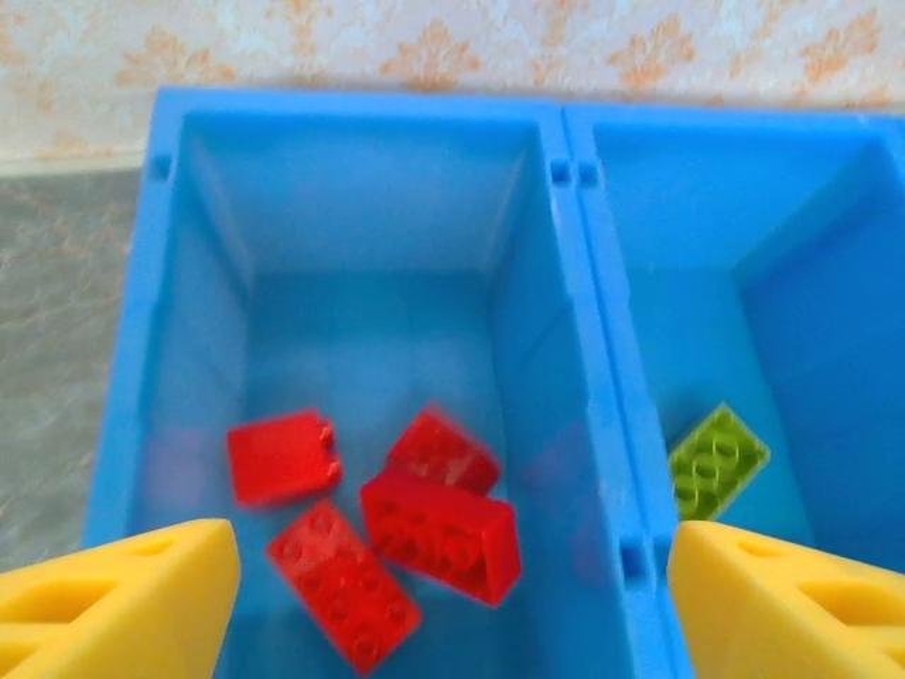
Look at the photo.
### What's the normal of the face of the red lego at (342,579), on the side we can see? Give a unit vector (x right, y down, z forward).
[0.03, -0.46, -0.89]

